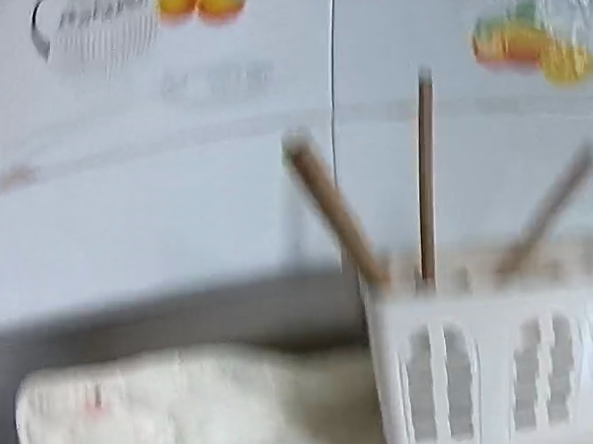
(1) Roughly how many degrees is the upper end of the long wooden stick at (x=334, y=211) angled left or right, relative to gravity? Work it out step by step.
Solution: Ends: upper (x=288, y=134); lower (x=383, y=288)
Axis, lower to upper (right, down, forward): (-0.51, -0.72, -0.48)
Up: (-0.14, -0.95, -0.28)
Result: 23° left
